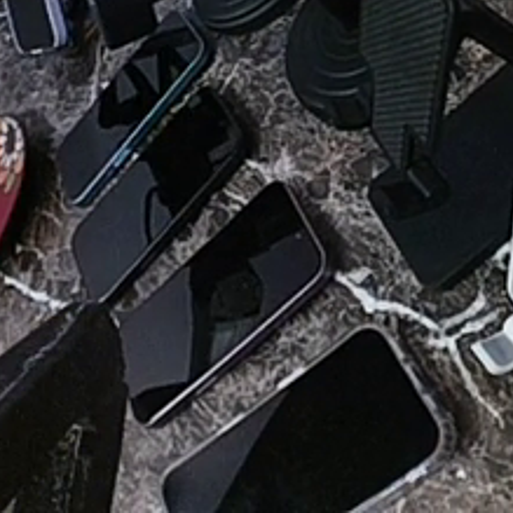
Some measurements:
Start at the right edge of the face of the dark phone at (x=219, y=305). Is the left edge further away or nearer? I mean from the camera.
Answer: further away
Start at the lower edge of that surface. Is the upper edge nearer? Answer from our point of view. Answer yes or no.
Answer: no
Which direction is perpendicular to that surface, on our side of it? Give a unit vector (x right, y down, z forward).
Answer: [-0.64, -0.29, -0.71]
